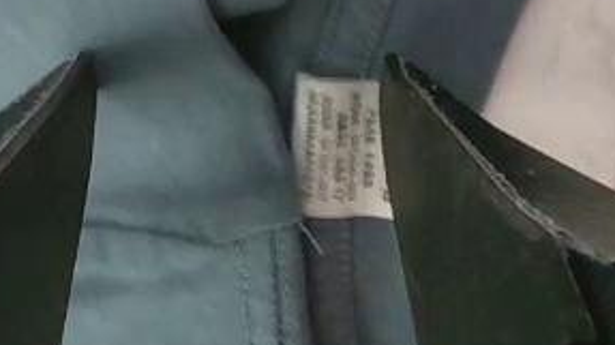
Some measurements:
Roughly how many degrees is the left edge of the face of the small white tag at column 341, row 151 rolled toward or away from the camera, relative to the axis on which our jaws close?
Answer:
11 degrees away from the camera
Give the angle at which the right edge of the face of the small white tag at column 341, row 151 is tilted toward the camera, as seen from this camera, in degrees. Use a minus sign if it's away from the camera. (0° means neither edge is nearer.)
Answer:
5
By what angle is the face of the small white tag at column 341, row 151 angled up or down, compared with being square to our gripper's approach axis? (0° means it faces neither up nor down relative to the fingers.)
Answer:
37 degrees up
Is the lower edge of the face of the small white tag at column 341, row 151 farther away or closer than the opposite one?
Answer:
farther away
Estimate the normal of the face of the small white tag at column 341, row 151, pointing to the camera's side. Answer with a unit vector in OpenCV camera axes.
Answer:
x=-0.11, y=0.43, z=-0.89
